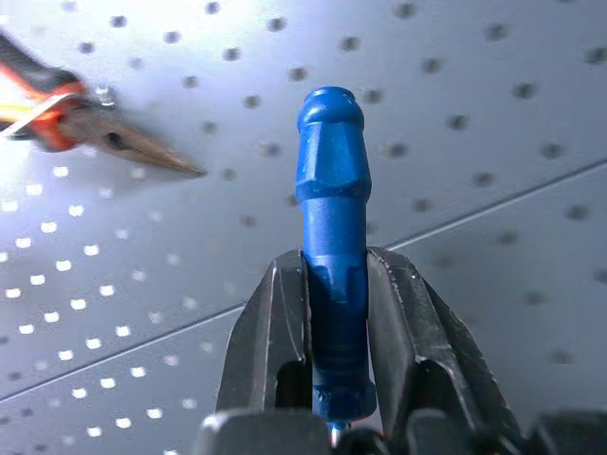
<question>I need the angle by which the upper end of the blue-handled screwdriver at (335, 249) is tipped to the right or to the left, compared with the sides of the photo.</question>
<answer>2° left</answer>
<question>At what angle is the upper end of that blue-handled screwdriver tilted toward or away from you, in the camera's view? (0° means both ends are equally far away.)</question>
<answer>3° away</answer>
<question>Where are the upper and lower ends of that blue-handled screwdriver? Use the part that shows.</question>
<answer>(329, 86) and (341, 420)</answer>
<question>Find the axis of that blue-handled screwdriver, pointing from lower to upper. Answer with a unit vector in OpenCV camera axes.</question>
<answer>x=-0.03, y=-0.99, z=0.11</answer>
